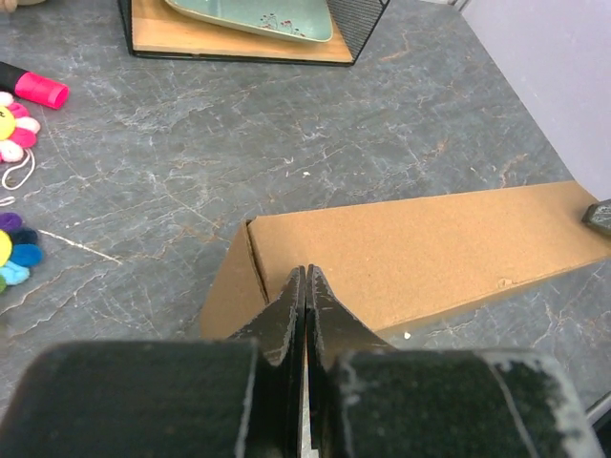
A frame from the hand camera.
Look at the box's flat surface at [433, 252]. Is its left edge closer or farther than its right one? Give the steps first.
Normal (right, down, forward): x=0.29, y=-0.55, z=-0.78
Result: closer
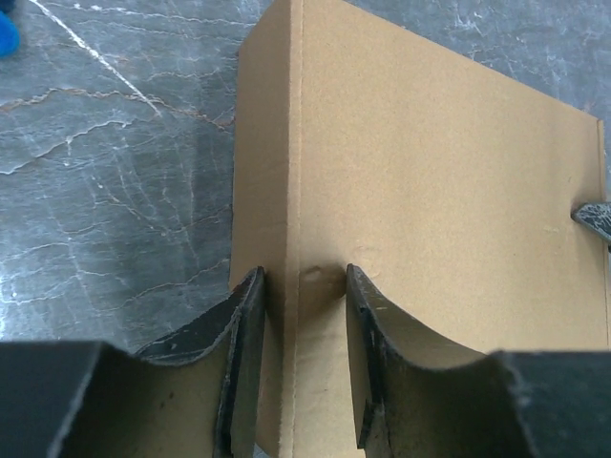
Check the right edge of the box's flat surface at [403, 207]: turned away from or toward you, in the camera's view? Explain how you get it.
Normal (right, down, forward): x=0.50, y=-0.06, z=-0.86
Result: away
